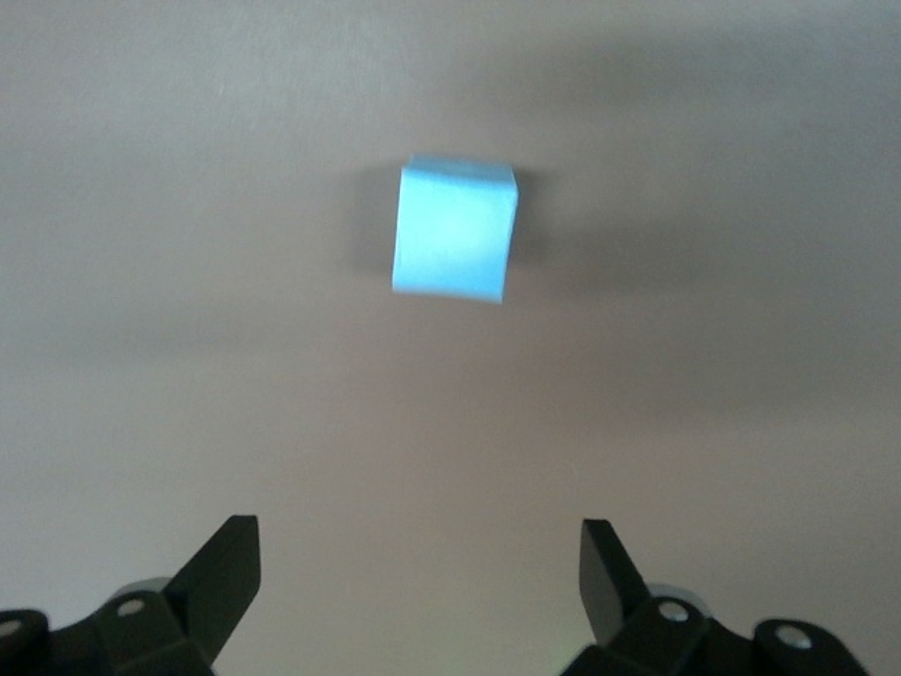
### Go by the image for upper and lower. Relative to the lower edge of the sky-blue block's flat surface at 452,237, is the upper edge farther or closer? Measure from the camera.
closer

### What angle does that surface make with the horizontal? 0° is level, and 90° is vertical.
3 deg

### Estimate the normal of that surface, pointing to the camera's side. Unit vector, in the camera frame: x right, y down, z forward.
[-0.02, 0.37, -0.93]

